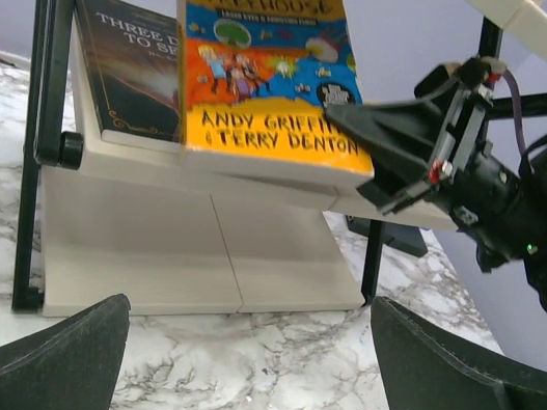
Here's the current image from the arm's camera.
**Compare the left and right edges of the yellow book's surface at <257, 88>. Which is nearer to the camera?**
the left edge

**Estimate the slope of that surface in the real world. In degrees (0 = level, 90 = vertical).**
21°

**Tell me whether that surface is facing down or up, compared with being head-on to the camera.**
up

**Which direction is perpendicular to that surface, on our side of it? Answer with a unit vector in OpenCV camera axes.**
x=0.29, y=-0.48, z=-0.83

